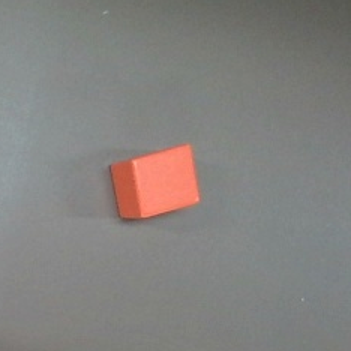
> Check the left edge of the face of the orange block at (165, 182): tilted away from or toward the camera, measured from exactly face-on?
Toward.
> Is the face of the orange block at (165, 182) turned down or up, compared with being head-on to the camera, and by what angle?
0 degrees.
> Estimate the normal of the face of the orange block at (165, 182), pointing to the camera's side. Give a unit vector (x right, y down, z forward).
(0.43, 0.00, -0.91)
